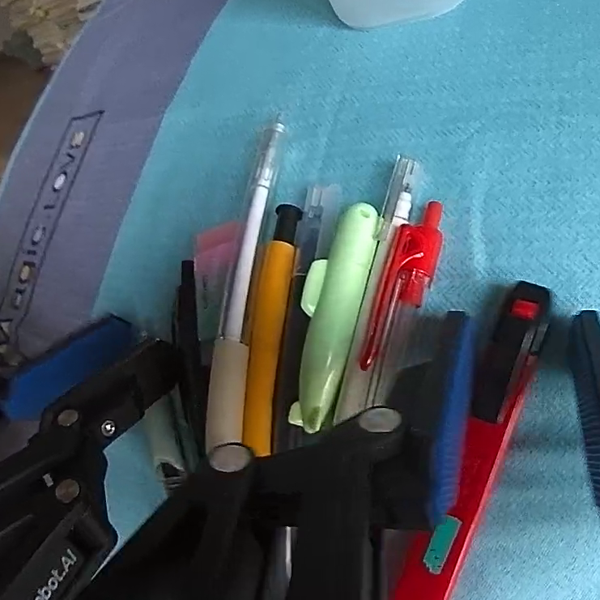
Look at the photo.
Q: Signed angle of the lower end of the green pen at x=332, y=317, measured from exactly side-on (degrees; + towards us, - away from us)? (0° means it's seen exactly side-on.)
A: 9
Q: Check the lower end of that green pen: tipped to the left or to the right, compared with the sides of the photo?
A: To the left
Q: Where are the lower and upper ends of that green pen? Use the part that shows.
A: x=310, y=432 and x=359, y=202
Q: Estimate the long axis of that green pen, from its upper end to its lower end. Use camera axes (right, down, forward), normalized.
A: x=-0.25, y=0.96, z=-0.16
